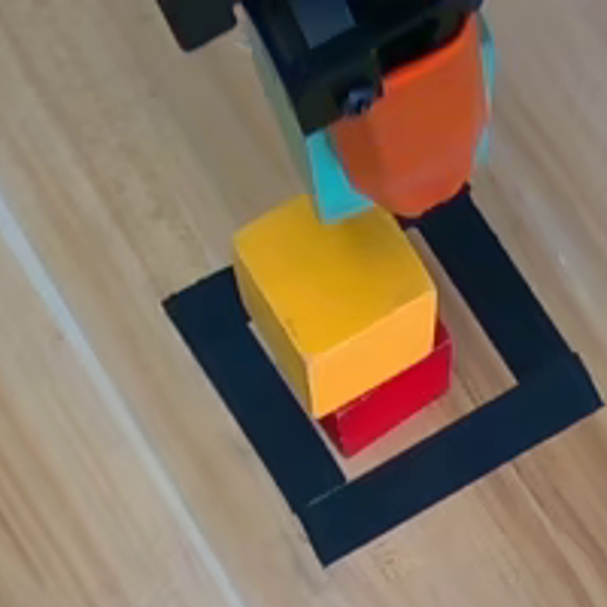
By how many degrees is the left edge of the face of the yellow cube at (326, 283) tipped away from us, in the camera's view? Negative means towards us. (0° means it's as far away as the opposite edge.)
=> 5
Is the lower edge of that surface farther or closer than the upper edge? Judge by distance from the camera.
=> closer
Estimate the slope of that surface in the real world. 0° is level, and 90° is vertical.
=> 1°
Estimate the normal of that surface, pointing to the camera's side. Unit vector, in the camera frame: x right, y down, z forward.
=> (-0.09, -0.41, -0.91)
